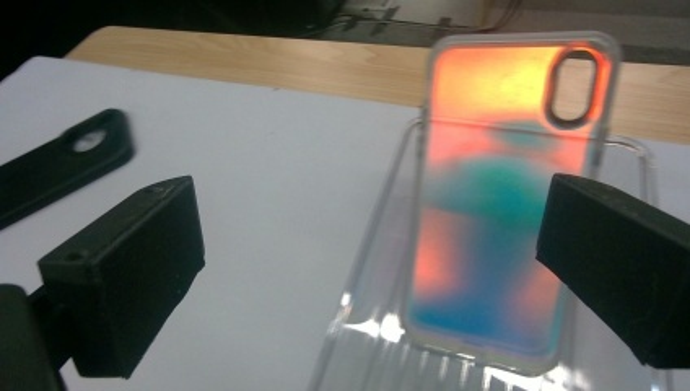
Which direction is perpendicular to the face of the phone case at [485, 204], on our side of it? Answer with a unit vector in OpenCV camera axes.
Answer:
(-0.34, 0.13, -0.93)
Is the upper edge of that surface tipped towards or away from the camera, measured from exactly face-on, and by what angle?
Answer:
9° towards
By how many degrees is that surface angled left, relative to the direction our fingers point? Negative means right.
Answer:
20
